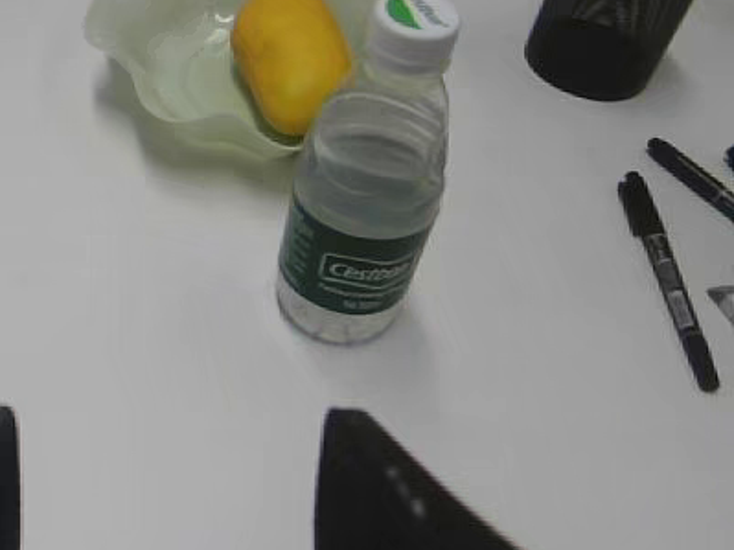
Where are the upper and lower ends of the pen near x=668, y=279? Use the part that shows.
x=626, y=173 and x=712, y=390
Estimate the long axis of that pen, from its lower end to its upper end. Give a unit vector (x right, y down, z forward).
[-0.08, -0.77, 0.63]
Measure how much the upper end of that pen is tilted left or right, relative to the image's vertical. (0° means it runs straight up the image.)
21° left
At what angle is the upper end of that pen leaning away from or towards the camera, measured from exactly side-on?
36° away from the camera
